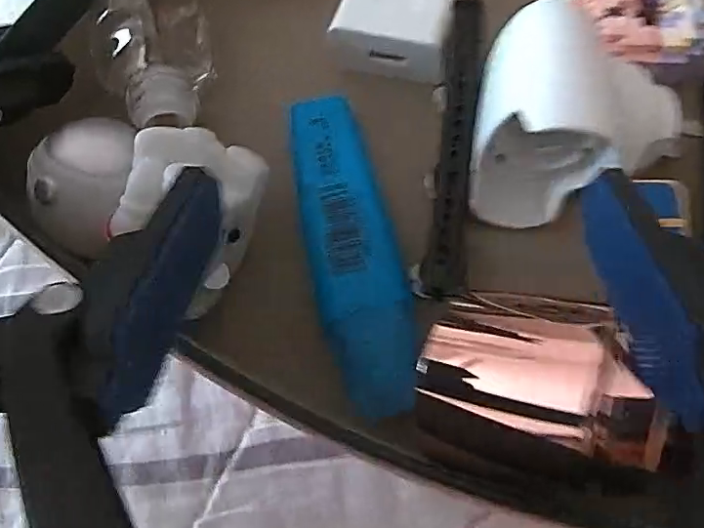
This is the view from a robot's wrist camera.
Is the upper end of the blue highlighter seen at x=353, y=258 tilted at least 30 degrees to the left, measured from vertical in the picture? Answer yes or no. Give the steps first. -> Ends: upper x=314, y=99; lower x=396, y=414
Result: no
